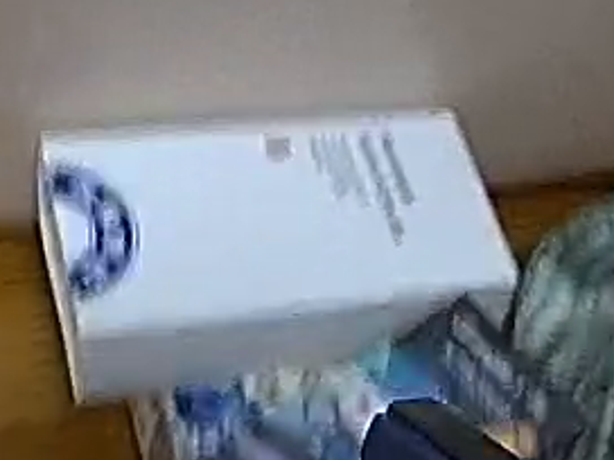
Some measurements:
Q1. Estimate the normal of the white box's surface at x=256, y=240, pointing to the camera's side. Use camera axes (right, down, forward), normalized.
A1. x=0.21, y=-0.57, z=-0.79

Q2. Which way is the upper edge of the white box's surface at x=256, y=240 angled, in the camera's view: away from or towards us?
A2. away from us

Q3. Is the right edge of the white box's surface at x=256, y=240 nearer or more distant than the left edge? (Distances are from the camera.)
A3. more distant

